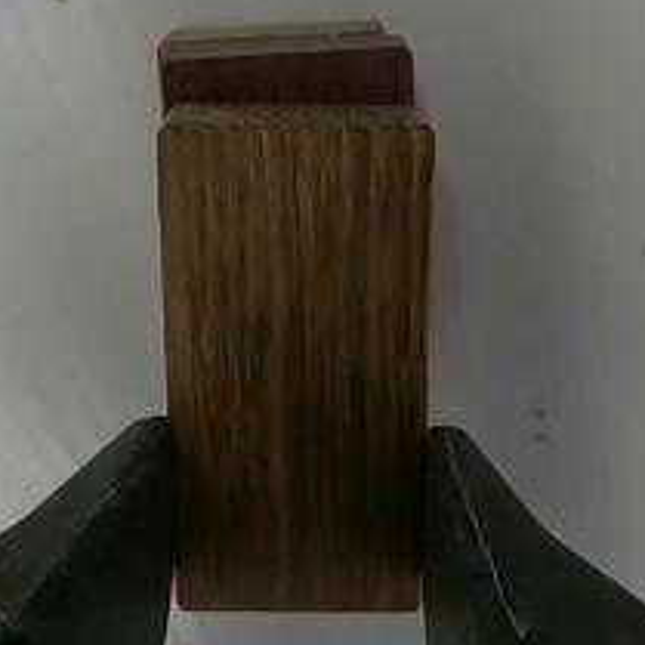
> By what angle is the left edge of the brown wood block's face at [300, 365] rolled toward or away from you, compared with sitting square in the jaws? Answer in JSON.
{"direction": "away", "degrees": 1}
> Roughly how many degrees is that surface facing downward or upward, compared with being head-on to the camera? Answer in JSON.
{"direction": "down", "degrees": 20}
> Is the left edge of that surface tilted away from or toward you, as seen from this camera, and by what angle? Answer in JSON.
{"direction": "away", "degrees": 3}
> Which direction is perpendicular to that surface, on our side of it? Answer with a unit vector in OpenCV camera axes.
(-0.04, 0.30, -0.95)
